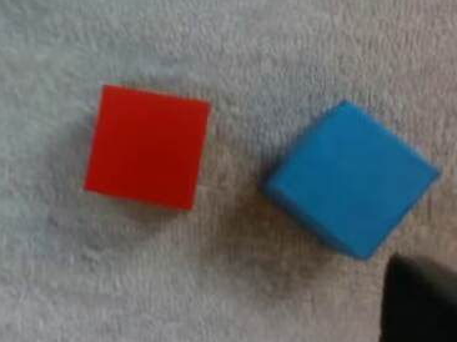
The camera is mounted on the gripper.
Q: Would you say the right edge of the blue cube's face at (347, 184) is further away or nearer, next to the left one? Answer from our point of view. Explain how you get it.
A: Normal (right, down, forward): (0.07, -0.03, -1.00)
Result: further away
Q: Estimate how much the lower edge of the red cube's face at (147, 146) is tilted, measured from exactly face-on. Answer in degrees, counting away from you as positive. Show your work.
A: Normal (right, down, forward): (0.05, -0.04, -1.00)
Result: -4
